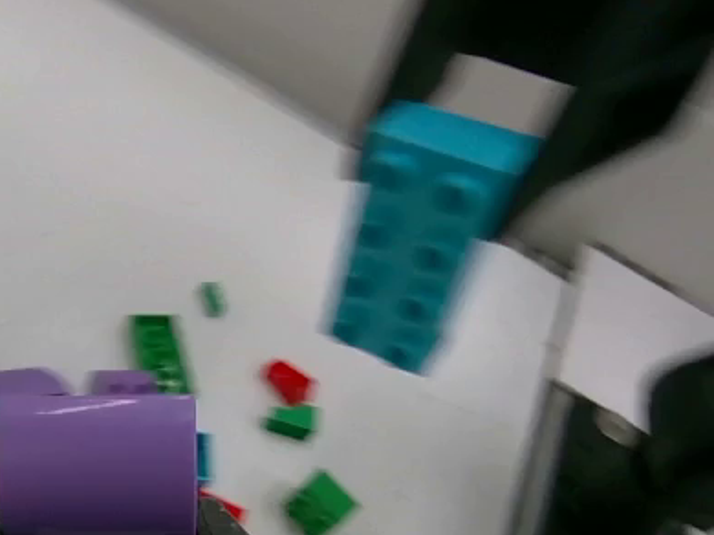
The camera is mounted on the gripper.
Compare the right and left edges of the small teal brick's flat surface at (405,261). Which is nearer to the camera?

The right edge.

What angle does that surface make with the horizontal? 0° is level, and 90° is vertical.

89 degrees.

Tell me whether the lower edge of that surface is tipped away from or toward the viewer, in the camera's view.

Away from the viewer.

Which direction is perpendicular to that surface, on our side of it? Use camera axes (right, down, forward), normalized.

[-0.33, 0.52, -0.79]

